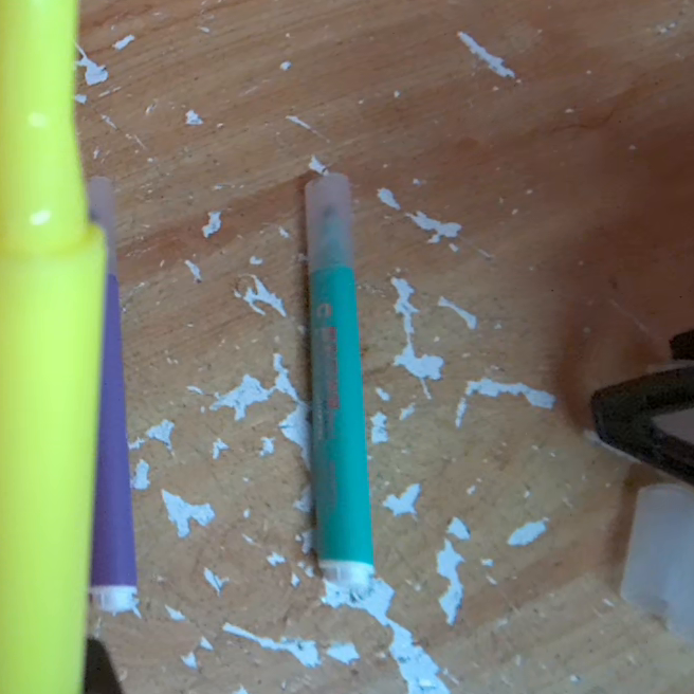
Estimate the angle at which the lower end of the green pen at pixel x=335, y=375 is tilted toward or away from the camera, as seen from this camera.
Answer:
19° toward the camera.
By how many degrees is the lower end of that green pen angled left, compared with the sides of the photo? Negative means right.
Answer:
-3
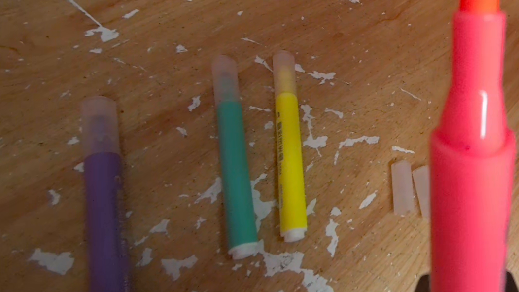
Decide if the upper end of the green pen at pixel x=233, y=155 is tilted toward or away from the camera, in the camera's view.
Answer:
Away from the camera.
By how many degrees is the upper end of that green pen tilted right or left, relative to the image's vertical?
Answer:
6° left.
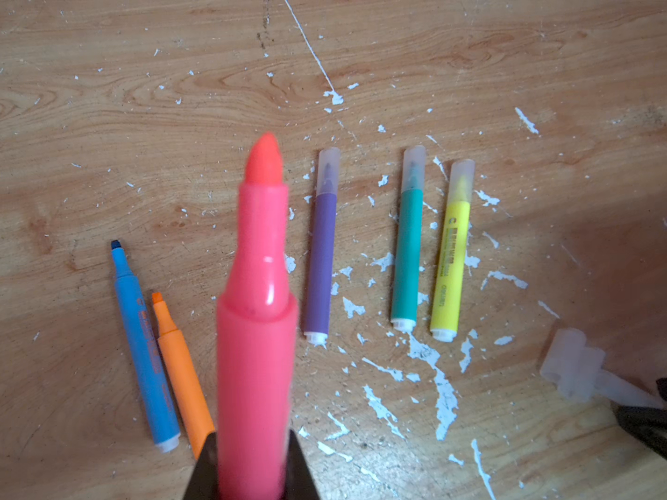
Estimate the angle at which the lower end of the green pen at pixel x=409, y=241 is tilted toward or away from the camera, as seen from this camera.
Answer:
25° toward the camera.
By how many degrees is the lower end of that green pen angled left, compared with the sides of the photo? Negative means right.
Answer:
4
